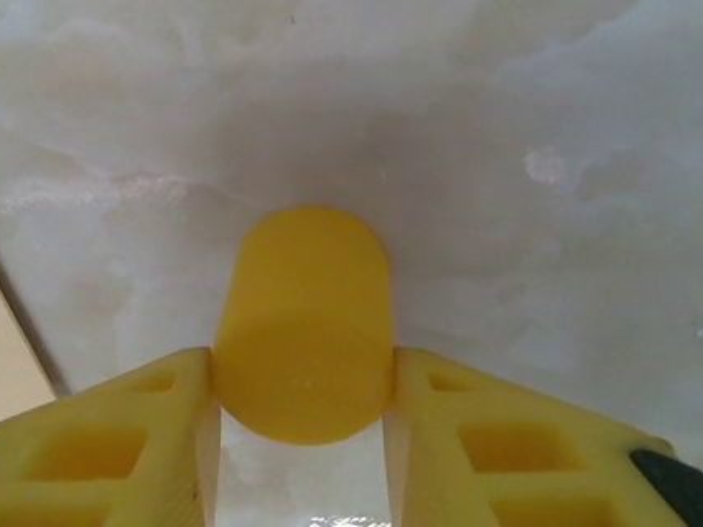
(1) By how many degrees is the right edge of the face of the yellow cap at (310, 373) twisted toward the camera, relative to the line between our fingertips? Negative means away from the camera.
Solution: 6
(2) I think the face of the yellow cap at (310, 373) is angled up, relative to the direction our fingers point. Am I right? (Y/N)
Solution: Y
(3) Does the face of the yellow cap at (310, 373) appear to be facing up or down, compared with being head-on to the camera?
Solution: down
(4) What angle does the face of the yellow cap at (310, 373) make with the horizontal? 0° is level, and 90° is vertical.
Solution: 9°
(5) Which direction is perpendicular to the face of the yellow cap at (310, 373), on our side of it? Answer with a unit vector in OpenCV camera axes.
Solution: [-0.02, 0.48, -0.88]
